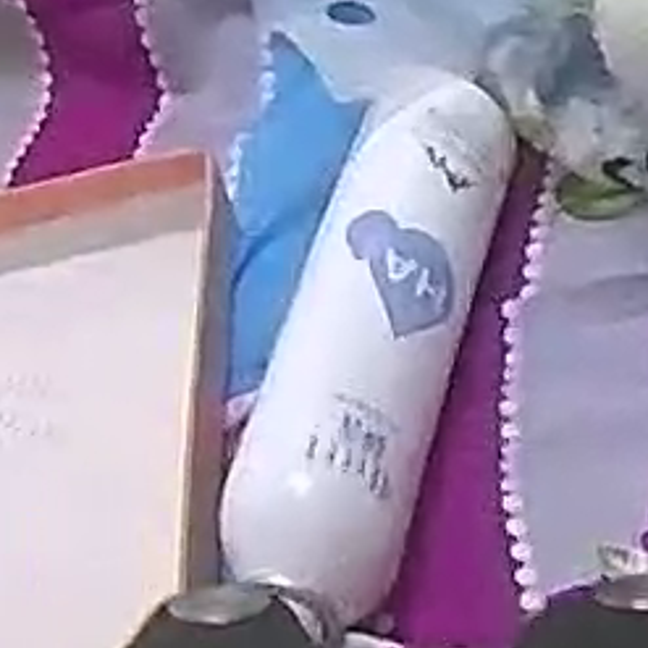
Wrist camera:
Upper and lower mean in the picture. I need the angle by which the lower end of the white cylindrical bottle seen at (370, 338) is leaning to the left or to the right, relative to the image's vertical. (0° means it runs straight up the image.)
Left by 18 deg.
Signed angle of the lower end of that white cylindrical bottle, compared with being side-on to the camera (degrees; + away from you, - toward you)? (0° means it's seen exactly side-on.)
-41
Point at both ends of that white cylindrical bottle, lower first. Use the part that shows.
(293, 600) and (463, 80)
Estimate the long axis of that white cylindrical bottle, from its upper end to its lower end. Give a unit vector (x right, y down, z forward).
x=-0.29, y=0.71, z=-0.64
